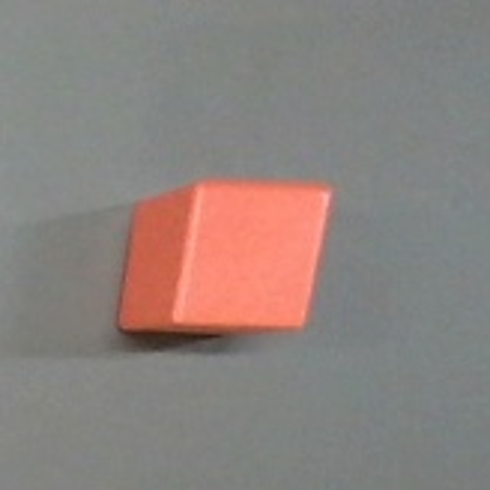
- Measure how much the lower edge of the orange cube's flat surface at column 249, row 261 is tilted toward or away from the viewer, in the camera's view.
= Toward by 3 degrees.
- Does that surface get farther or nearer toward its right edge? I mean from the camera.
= Farther.
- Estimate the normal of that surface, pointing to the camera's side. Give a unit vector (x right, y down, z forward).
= x=0.45, y=-0.06, z=-0.89
